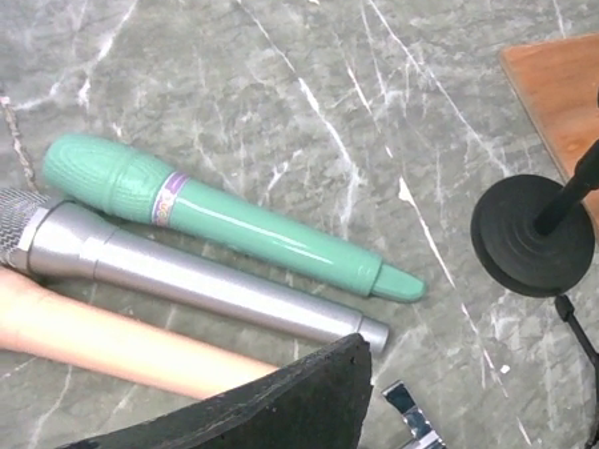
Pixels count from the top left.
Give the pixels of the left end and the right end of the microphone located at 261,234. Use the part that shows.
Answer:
48,152 and 423,296
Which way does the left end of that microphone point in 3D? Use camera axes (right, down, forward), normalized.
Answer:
[-0.92, -0.38, 0.07]
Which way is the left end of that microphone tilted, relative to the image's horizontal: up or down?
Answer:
Up.
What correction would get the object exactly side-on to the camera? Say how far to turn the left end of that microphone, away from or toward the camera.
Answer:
Turn it toward the camera by 7°.
